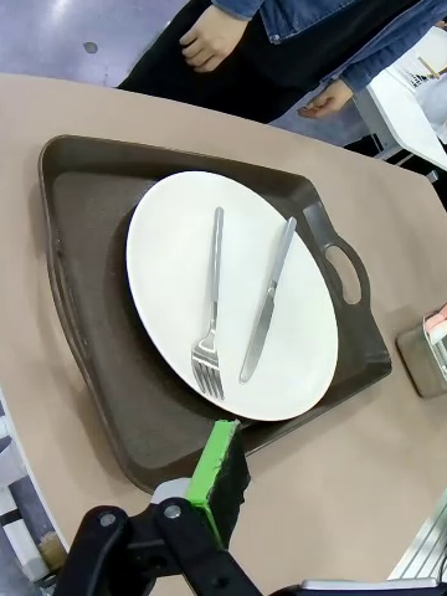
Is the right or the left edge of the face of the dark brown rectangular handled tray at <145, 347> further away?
the right edge

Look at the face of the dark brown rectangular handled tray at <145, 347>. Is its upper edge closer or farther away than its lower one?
farther away

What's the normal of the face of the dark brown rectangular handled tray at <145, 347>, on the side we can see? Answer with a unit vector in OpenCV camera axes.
x=0.59, y=-0.38, z=-0.71

